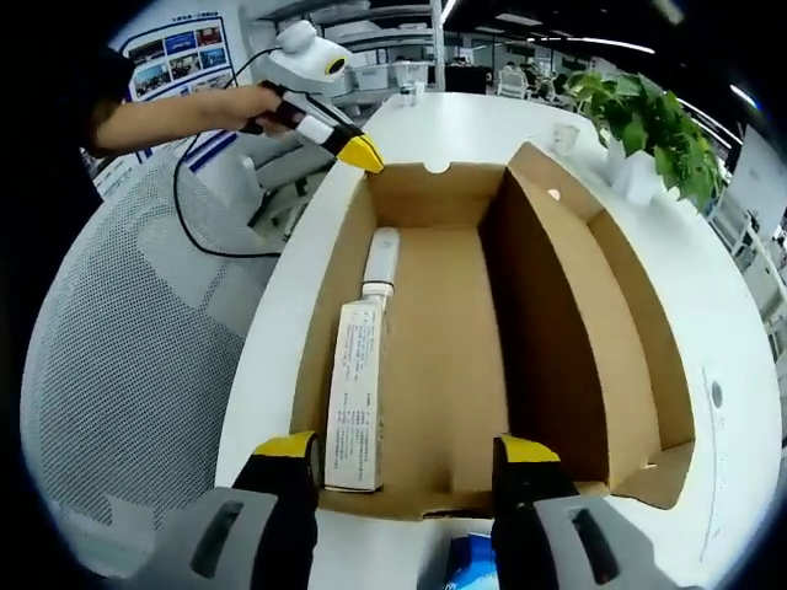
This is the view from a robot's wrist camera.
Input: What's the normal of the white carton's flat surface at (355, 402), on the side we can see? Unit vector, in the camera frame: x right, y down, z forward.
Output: [-0.05, -0.63, -0.78]
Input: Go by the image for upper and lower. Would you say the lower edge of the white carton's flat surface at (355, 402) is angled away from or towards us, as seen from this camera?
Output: towards
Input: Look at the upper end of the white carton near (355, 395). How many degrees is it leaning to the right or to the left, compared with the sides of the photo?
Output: right by 3 degrees
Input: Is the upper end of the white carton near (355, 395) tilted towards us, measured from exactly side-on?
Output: no
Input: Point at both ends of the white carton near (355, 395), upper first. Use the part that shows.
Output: (362, 297) and (351, 491)
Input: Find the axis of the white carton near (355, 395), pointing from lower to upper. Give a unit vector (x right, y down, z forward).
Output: [0.01, -0.78, 0.63]
